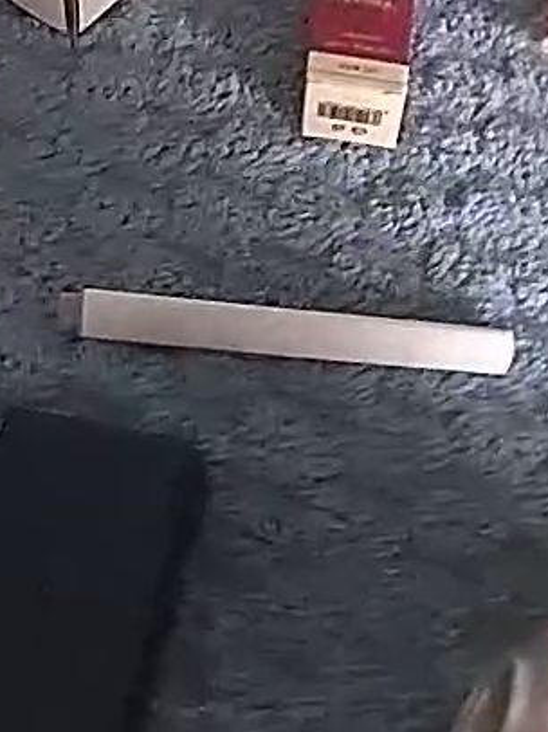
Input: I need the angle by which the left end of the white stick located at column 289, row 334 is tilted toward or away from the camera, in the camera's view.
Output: 4 degrees toward
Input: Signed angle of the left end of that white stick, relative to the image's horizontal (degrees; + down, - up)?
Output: -5
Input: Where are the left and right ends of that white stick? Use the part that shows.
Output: column 62, row 311 and column 515, row 354
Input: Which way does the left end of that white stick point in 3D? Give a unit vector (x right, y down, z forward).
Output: x=-0.99, y=-0.10, z=-0.06
